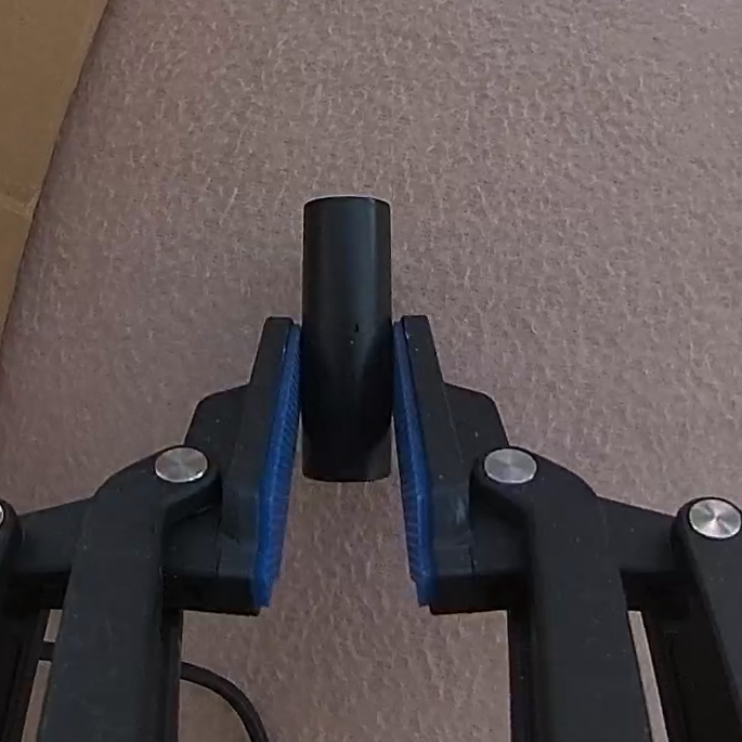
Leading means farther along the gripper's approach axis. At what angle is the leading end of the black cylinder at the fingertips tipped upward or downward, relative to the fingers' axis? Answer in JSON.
{"direction": "up", "degrees": 61}

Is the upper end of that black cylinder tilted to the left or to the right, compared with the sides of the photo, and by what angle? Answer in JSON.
{"direction": "left", "degrees": 1}

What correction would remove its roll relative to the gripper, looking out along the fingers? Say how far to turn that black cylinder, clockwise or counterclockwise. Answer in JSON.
{"turn": "CW", "degrees": 2}

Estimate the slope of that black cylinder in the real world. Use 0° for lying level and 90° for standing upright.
5°

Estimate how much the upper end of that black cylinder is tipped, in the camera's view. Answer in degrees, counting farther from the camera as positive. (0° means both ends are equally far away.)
0

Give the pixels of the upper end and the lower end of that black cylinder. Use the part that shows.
(341, 196) and (348, 481)

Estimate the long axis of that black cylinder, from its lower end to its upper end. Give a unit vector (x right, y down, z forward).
(-0.03, -1.00, -0.06)

